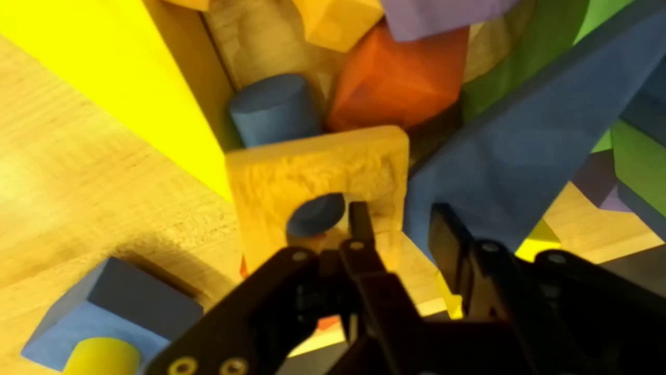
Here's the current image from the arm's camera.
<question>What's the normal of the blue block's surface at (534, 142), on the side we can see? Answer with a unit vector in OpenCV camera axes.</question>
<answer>x=-0.27, y=0.57, z=-0.78</answer>
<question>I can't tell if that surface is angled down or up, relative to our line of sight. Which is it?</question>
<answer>down</answer>
